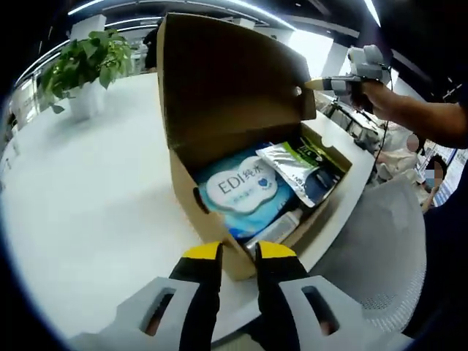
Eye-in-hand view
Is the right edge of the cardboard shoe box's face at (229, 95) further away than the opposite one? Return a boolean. True
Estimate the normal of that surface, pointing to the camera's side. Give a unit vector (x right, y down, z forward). [0.63, 0.39, -0.67]
